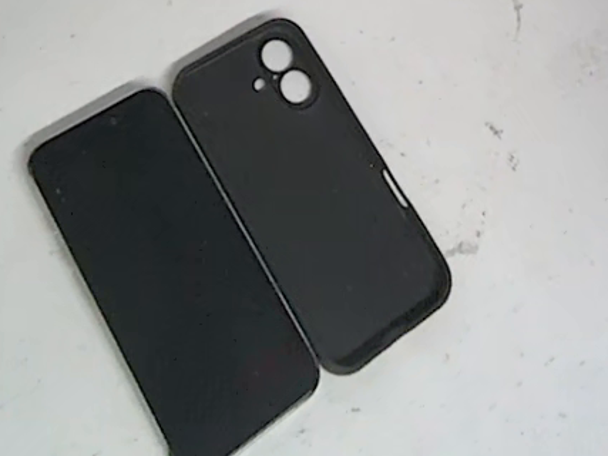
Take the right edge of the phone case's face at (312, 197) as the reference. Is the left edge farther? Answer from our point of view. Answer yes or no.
No.
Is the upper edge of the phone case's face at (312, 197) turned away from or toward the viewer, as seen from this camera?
Away from the viewer.
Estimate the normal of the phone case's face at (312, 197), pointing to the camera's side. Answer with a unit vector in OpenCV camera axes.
[0.26, -0.28, -0.92]
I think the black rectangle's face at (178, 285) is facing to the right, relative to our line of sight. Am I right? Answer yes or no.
Yes.
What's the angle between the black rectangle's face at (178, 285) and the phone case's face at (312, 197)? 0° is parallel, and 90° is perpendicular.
1°.
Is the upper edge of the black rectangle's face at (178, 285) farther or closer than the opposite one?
Farther.
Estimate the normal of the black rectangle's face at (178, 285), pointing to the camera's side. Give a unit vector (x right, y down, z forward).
[0.25, -0.26, -0.93]
